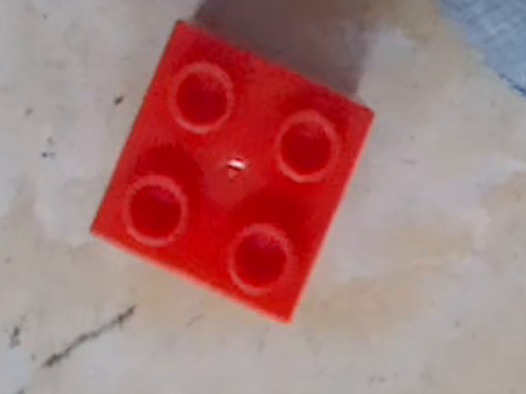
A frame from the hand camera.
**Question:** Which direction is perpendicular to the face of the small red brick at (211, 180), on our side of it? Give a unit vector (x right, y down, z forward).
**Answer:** (0.06, 0.13, -0.99)

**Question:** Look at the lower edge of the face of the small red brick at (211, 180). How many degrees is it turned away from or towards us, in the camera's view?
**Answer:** 7° away.

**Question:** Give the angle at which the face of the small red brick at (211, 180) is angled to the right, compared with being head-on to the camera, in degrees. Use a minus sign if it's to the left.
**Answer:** 1

